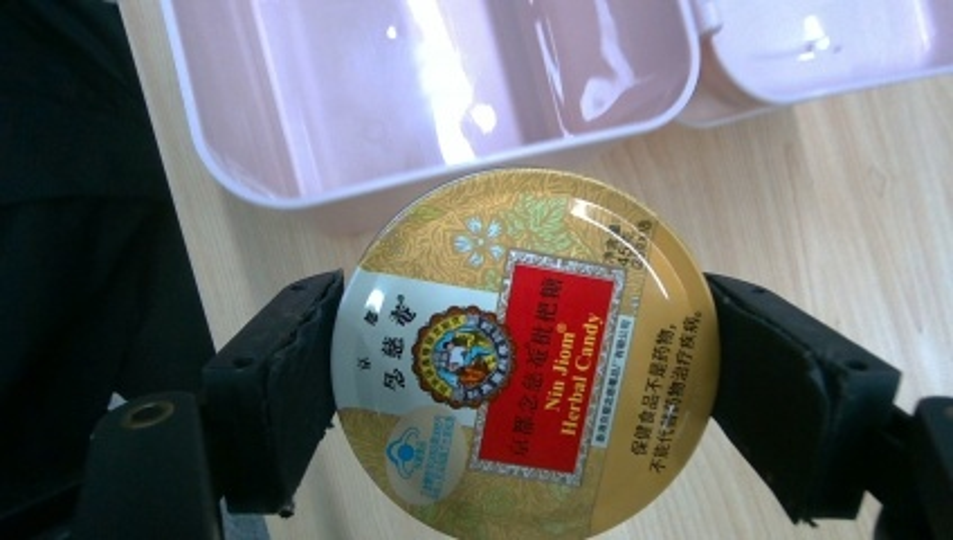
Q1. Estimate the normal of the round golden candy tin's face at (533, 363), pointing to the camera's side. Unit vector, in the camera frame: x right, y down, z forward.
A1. [0.01, 0.10, -1.00]

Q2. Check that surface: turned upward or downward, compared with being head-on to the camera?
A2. Down

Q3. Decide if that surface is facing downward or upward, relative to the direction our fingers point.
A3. Up

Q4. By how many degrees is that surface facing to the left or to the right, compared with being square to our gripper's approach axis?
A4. 0 deg

